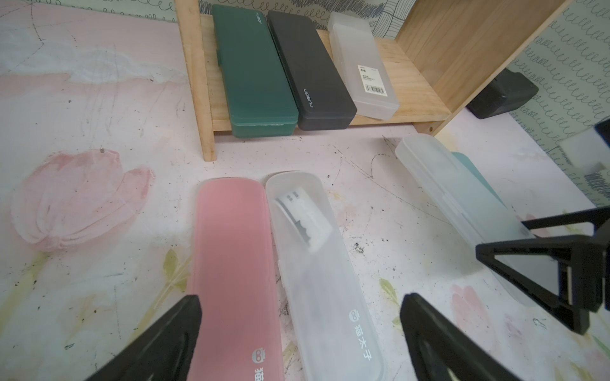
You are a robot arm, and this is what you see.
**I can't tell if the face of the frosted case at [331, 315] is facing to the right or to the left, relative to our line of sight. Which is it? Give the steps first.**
Normal (right, down, forward): x=0.22, y=-0.52, z=-0.83
Result: Right.

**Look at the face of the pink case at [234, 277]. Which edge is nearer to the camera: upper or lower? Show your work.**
Normal (right, down, forward): x=0.27, y=-0.52, z=-0.81
Result: Lower.

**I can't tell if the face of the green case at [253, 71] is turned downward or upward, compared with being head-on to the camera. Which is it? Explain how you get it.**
Normal (right, down, forward): x=0.25, y=-0.48, z=-0.84
Result: Up.

